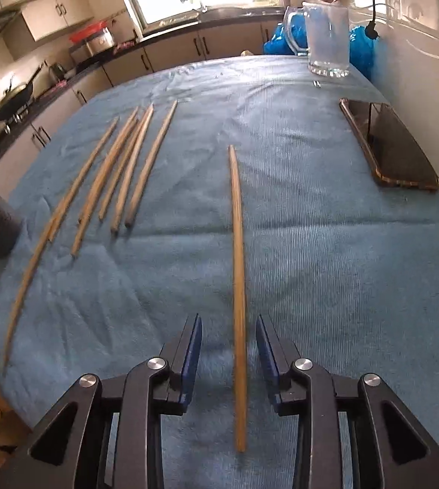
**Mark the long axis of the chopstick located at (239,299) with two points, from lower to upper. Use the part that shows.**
(241,451) and (233,145)

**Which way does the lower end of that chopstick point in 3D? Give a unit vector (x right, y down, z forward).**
(-0.01, 0.86, -0.52)

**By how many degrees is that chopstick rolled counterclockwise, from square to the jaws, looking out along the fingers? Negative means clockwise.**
0

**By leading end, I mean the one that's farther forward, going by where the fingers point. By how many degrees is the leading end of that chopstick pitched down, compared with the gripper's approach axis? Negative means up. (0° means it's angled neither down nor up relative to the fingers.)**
-48

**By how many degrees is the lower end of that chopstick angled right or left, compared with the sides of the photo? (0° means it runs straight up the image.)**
1° right

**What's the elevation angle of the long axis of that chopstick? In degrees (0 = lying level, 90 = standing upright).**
1°

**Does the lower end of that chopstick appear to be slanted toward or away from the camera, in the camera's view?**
toward the camera

